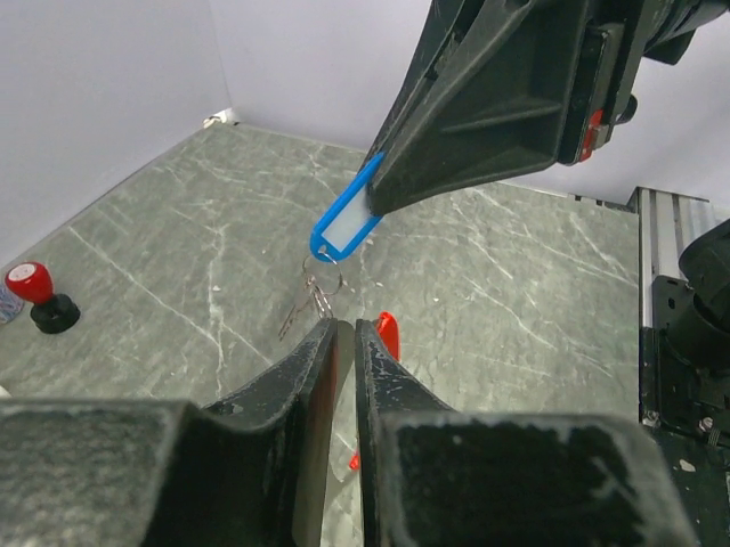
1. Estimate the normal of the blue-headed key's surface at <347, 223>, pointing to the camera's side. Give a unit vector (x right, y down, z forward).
[0.51, 0.43, -0.75]
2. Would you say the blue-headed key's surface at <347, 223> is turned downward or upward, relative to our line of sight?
Down
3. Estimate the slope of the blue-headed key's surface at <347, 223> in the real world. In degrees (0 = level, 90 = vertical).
77 deg
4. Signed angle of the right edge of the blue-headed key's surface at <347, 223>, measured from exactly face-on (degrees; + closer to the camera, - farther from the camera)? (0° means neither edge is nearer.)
-30
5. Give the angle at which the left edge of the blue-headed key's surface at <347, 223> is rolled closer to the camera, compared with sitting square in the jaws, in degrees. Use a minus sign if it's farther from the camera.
31
